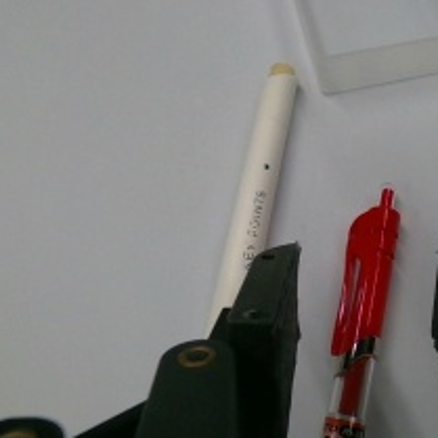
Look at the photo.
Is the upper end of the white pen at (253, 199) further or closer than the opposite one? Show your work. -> Ends: upper (288, 64); lower (219, 330)
Axis, lower to upper (right, down, forward): (0.25, -0.89, 0.38)
Result: further
